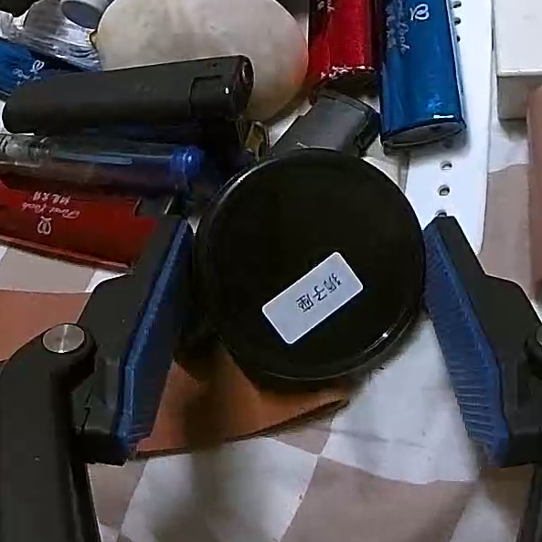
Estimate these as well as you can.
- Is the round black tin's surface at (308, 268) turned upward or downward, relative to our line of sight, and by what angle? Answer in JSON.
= {"direction": "down", "degrees": 3}
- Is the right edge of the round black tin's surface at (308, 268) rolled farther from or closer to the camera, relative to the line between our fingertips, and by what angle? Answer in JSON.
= {"direction": "farther", "degrees": 3}
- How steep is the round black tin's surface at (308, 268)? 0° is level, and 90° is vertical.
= 28 degrees
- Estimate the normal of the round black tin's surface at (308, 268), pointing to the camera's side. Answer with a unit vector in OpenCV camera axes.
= (-0.01, 0.05, -1.00)
